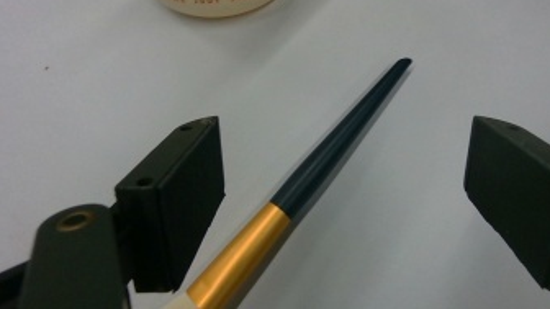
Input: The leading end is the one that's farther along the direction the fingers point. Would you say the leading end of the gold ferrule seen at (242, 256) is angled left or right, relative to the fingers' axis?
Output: Right
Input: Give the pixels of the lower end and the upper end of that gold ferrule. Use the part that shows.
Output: (196, 305) and (283, 212)
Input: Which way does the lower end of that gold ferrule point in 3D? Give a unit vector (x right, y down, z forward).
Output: x=-0.70, y=0.67, z=-0.25
